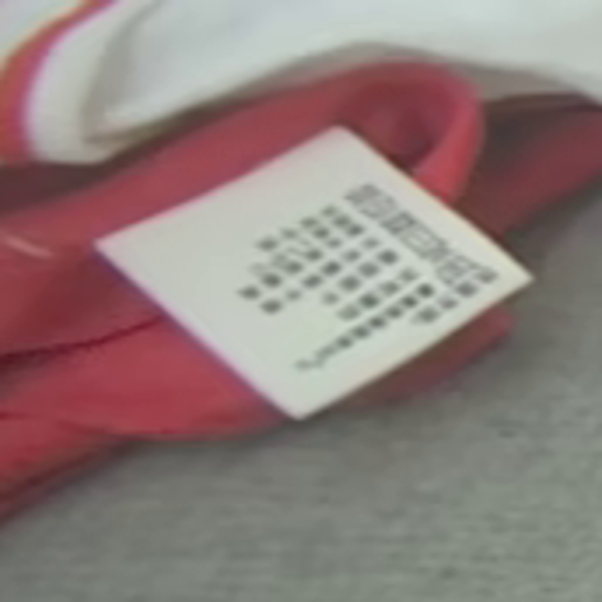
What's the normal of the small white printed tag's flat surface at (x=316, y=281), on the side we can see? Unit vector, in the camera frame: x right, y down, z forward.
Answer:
x=-0.33, y=-0.59, z=-0.74
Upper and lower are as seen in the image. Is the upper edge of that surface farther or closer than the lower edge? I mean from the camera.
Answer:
farther
